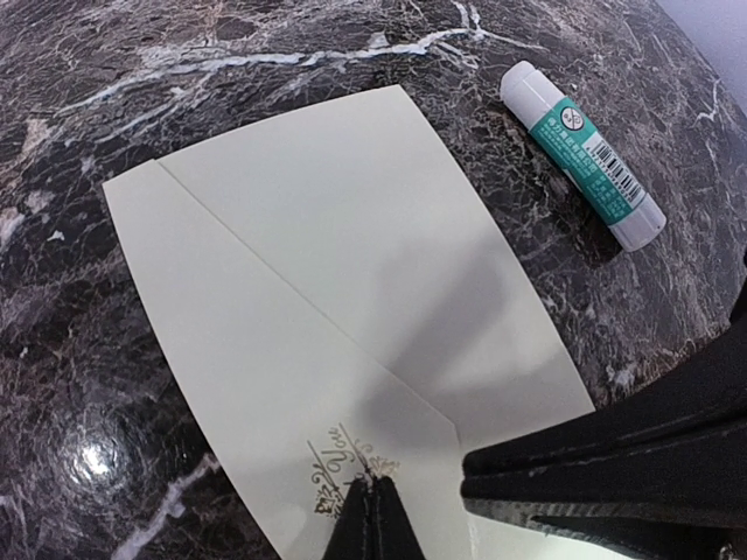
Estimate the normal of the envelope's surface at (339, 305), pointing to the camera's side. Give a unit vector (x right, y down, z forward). x=0.26, y=-0.29, z=-0.92
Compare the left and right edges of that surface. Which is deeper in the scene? the right edge
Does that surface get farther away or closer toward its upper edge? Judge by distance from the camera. farther away
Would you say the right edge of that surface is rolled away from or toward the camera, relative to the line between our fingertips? away from the camera
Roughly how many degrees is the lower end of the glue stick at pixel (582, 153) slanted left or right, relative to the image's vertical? 40° right
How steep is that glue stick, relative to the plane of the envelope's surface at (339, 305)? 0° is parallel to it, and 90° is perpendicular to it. 0°
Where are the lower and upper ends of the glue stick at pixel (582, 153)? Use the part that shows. (649, 242) and (506, 71)
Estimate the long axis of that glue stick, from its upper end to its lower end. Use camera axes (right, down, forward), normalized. x=0.65, y=0.76, z=-0.05
